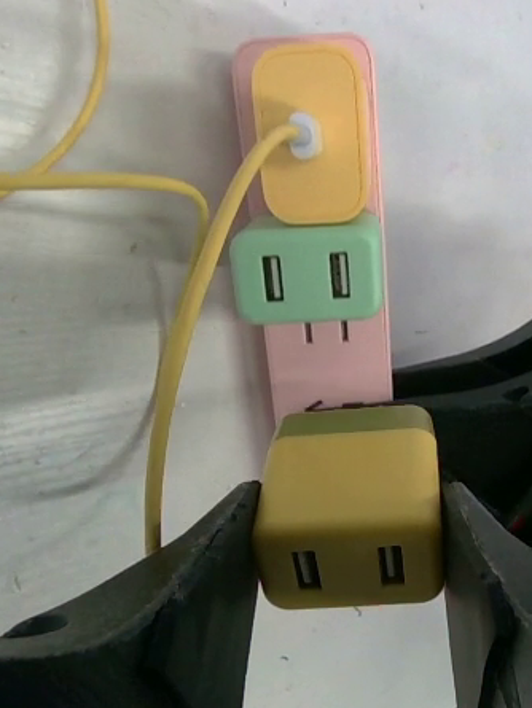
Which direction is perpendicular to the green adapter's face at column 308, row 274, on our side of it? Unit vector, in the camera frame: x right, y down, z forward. [-0.14, 0.35, -0.93]
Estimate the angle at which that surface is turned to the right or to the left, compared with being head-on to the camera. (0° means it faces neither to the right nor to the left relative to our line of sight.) to the left by 4°
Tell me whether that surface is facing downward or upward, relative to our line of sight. downward
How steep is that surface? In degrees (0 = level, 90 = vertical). 48°
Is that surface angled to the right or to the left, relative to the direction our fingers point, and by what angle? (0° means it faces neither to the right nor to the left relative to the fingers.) to the right by 2°
